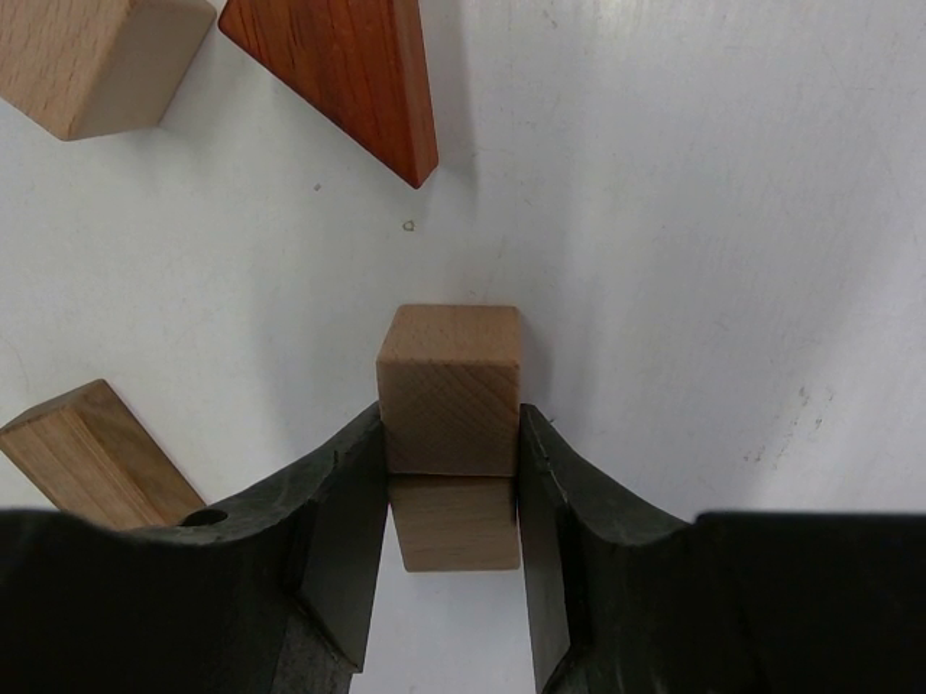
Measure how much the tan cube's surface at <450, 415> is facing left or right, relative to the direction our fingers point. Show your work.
Normal (right, down, forward): (-0.06, 0.43, -0.90)
Fingers: (0.02, -0.77, 0.64)
Result: left by 2 deg
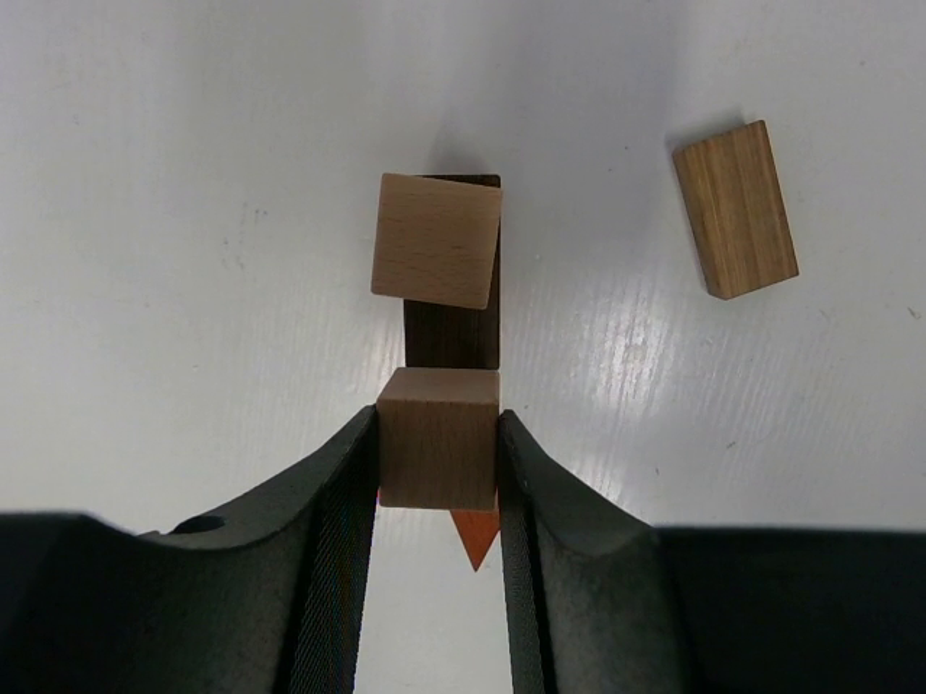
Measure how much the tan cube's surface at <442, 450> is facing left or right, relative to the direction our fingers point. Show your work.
Normal (right, down, forward): (0.00, 0.17, -0.99)
Fingers: (0.01, -0.77, 0.64)
Result: 0 deg
